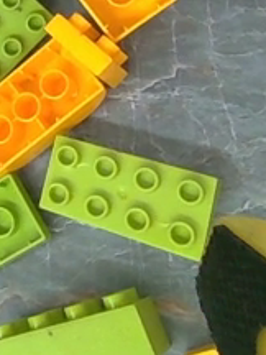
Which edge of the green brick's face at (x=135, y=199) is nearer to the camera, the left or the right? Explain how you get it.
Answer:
Normal (right, down, forward): (-0.18, -0.04, -0.98)
Result: The right edge.
